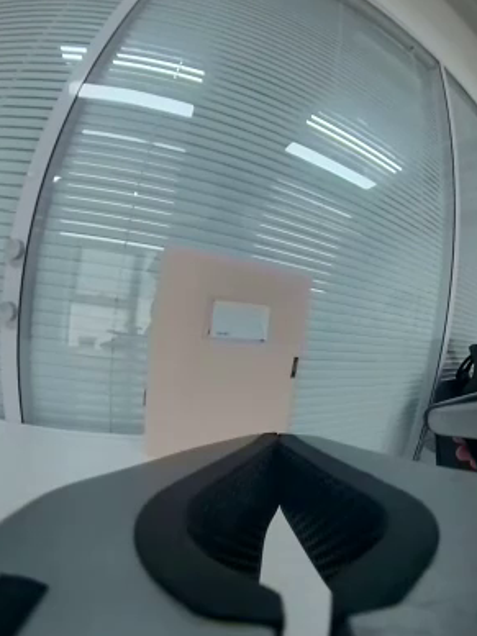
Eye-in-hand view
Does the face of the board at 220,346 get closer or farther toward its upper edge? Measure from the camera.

closer

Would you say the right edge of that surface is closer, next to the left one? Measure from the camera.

no

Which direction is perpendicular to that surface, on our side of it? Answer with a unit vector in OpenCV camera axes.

(0.27, 0.10, -0.96)

